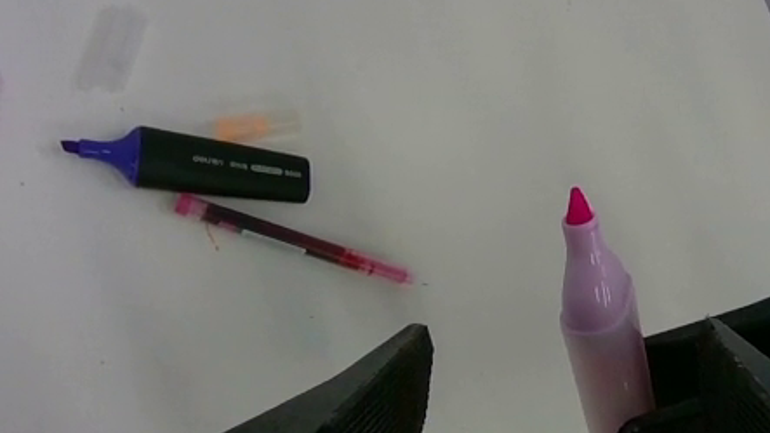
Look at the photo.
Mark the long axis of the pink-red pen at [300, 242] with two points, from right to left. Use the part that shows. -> [412, 279] and [176, 201]
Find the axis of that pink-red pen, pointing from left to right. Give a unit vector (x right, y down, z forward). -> x=0.89, y=0.34, z=0.31
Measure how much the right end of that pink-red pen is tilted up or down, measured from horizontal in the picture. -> 18 deg down
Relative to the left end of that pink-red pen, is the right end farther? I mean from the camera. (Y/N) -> Y
